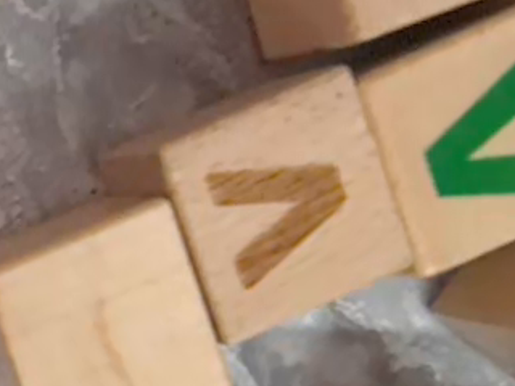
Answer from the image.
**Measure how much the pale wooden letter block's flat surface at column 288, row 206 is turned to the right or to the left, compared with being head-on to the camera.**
26° right

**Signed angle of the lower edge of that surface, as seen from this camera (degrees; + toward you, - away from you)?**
-2

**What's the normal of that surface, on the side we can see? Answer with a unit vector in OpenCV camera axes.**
[0.41, 0.01, -0.91]

